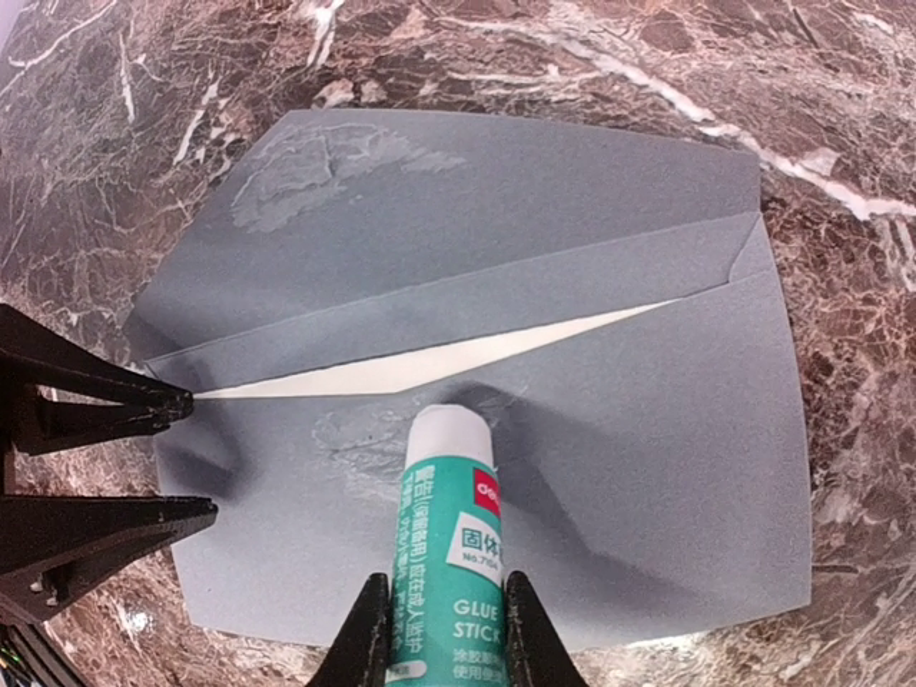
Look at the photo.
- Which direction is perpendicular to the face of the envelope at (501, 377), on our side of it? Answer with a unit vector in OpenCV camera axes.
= x=-0.27, y=-0.04, z=-0.96
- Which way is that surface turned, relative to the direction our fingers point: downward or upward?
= Upward.
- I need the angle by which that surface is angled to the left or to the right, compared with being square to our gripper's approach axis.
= To the left by 19°.
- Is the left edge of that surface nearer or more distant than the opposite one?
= More distant.
